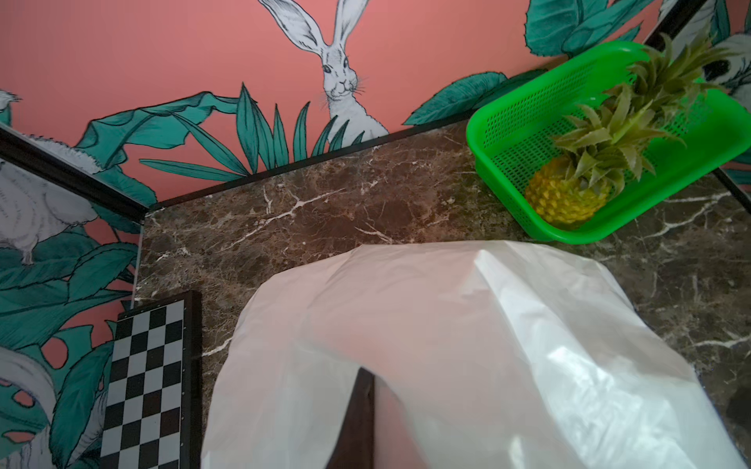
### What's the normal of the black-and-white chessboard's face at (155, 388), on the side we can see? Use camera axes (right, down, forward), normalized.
(-0.08, -0.38, -0.92)

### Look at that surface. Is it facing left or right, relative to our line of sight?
left

